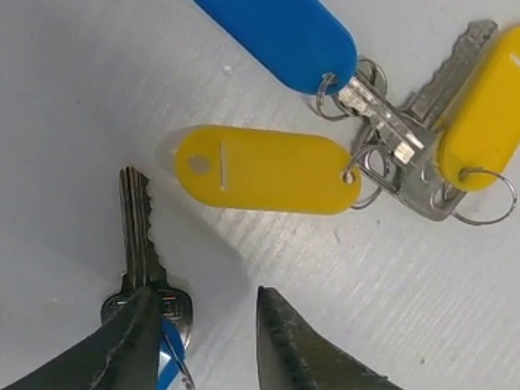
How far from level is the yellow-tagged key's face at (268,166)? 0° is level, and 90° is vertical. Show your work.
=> Normal (right, down, forward): (0.30, -0.29, -0.91)
Up: (0.28, 0.21, -0.94)
Result: 29°
